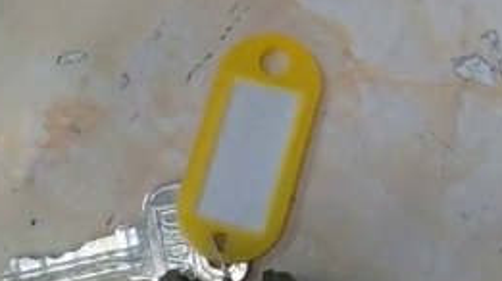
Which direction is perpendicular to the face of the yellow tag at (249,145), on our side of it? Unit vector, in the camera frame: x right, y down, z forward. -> (-0.09, -0.21, -0.97)
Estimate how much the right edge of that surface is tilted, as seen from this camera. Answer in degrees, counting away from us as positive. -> -5
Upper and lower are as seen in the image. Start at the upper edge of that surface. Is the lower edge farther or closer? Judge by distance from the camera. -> closer
